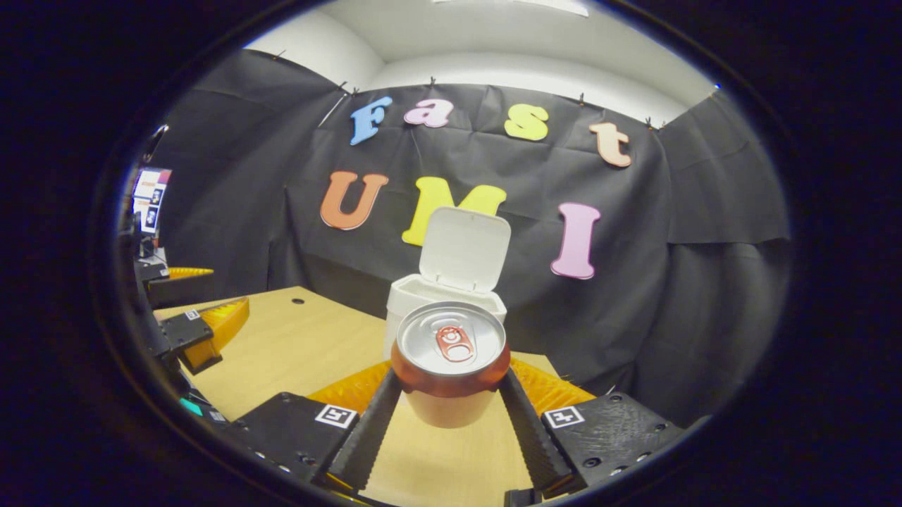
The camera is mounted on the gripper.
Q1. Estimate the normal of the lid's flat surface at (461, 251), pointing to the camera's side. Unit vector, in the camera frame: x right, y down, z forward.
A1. [-0.15, 0.10, -0.98]

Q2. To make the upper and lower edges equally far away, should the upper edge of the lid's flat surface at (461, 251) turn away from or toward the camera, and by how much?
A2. turn it 5 degrees away from the camera

